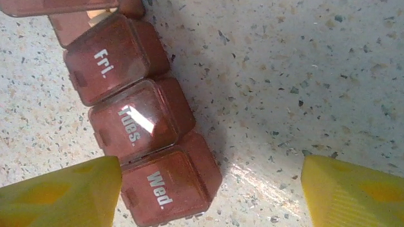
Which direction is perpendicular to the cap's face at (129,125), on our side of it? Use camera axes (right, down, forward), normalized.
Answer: x=-0.35, y=0.23, z=-0.91
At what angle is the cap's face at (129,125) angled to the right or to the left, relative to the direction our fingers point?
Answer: To the left by 20°
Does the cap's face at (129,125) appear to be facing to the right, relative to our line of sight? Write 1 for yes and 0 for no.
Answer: 0
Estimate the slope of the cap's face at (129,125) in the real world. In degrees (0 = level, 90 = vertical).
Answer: 1°
